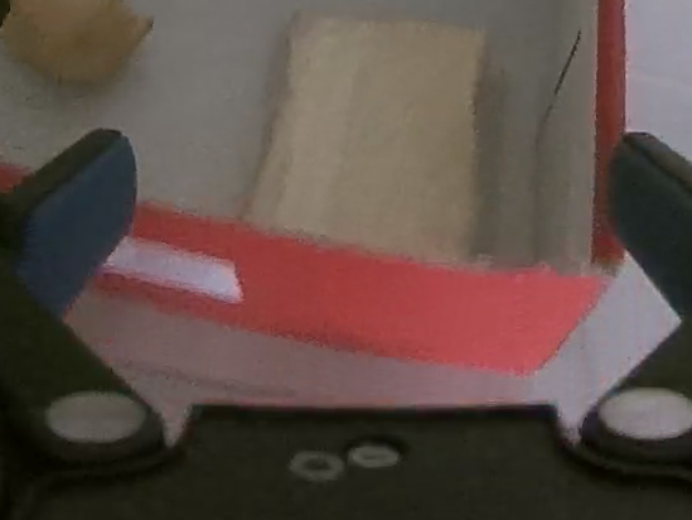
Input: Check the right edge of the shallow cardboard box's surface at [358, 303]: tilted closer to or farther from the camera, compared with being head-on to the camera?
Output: Closer
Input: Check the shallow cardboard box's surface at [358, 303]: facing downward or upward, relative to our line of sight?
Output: Down
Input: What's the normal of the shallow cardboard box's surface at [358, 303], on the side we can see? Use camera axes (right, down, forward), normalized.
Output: x=-0.18, y=0.93, z=-0.32
